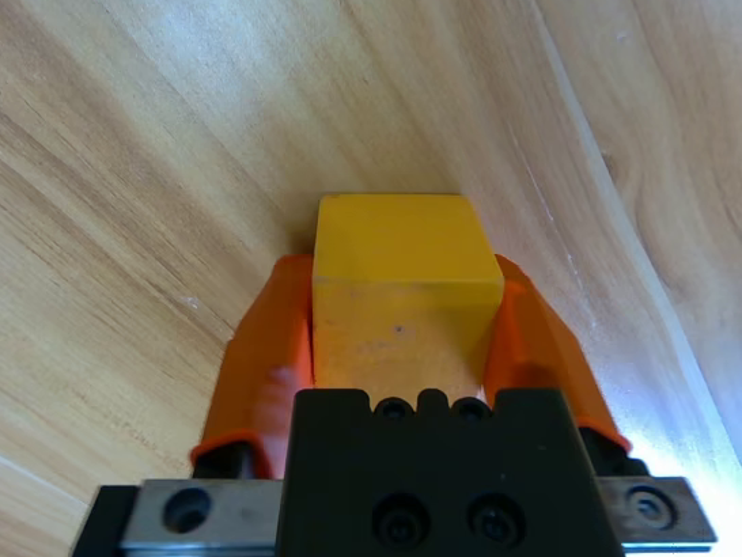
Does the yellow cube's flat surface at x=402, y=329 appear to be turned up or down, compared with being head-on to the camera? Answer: down
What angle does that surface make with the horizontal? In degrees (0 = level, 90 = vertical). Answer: 1°
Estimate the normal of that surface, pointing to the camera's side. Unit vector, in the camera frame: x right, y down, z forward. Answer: (0.05, 0.60, -0.80)
